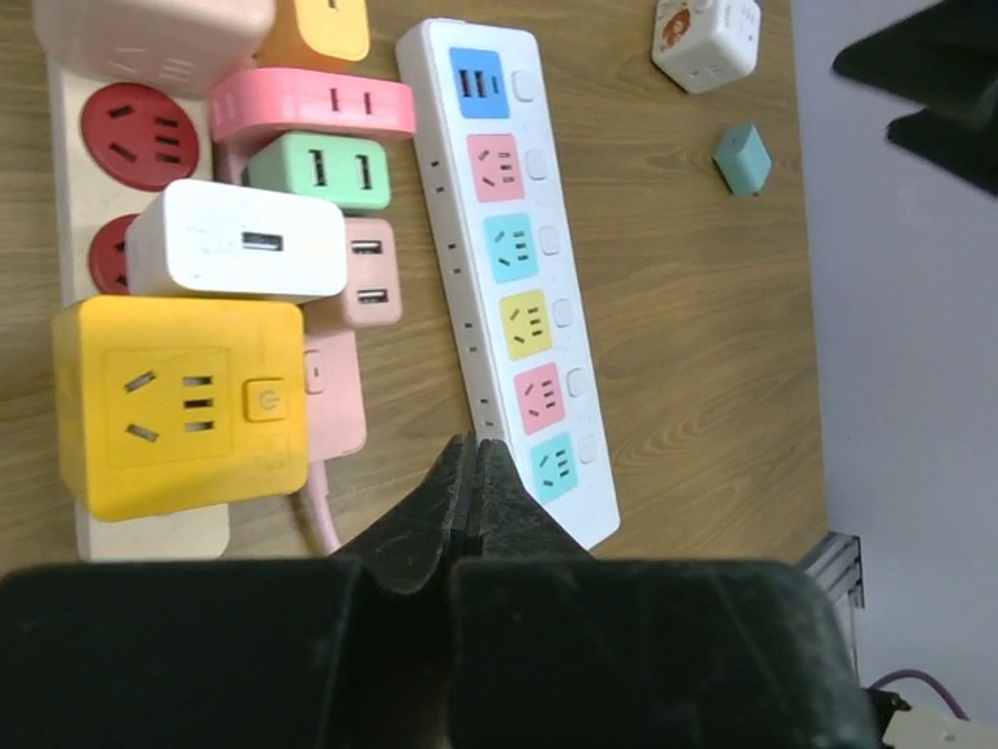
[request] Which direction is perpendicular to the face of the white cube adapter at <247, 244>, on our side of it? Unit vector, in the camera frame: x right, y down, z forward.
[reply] x=0.65, y=-0.02, z=-0.76
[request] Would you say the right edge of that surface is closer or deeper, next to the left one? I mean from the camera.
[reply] Deeper
